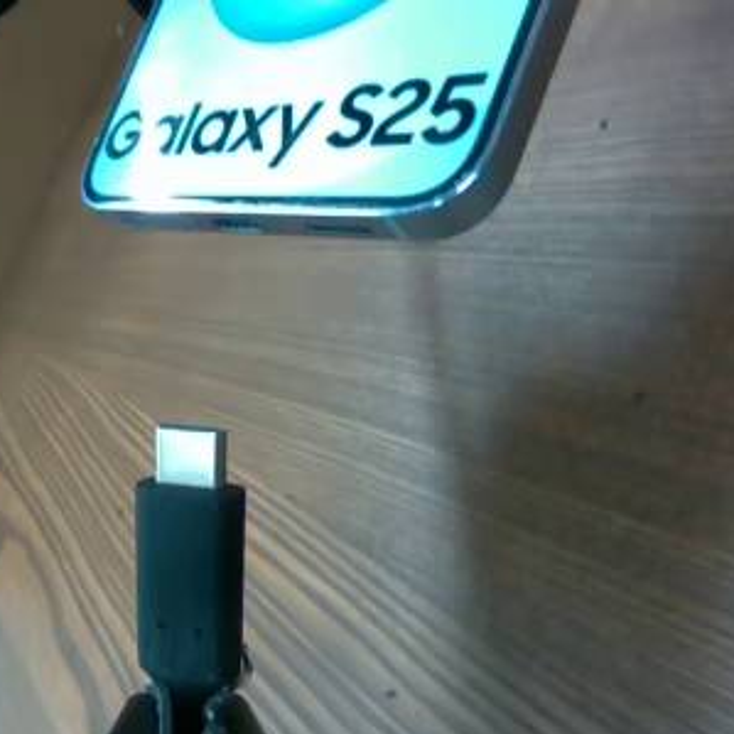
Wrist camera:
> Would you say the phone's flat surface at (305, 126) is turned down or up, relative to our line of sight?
Up
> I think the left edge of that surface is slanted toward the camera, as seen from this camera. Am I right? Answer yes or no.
No
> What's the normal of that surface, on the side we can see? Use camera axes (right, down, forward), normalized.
(-0.46, -0.36, -0.81)
